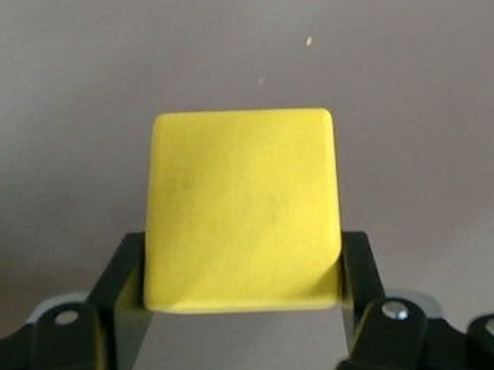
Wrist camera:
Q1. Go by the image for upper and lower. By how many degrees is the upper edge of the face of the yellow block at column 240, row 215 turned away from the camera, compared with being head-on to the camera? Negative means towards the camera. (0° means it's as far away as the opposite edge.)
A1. 3

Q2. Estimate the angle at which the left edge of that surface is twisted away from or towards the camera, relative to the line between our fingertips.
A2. 1° away

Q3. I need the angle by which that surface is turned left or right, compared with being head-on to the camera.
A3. 5° left

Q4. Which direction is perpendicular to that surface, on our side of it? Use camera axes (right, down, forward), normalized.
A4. (-0.07, -0.11, -0.99)

